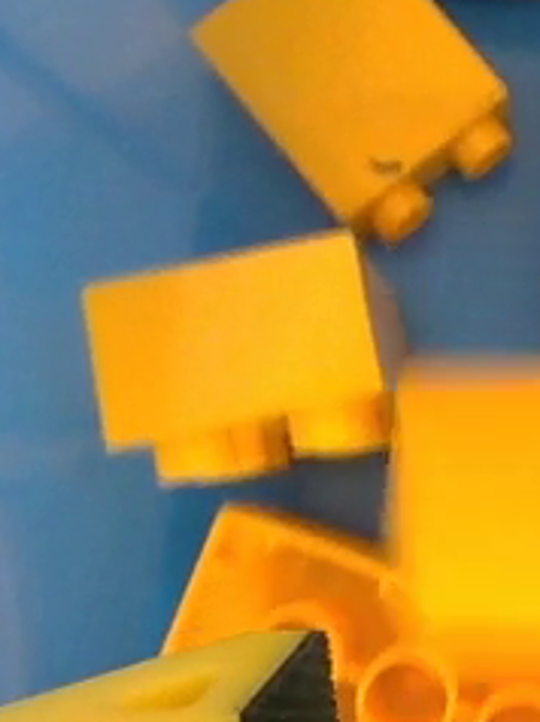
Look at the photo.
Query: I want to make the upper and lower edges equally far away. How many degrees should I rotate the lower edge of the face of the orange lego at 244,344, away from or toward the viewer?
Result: turn it 1 deg away from the viewer
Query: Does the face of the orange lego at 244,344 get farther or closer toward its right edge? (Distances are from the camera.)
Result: closer
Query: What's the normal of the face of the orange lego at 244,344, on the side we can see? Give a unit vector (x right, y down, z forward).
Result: x=-0.36, y=0.00, z=-0.93
